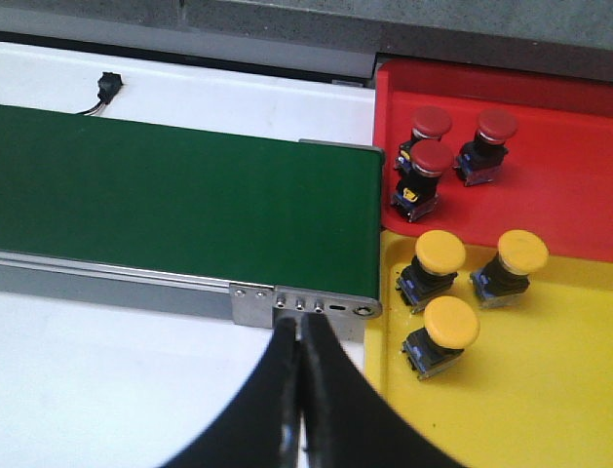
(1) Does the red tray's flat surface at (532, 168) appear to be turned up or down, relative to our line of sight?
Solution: Up.
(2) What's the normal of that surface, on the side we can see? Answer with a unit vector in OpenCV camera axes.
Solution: (0.06, -0.56, -0.83)
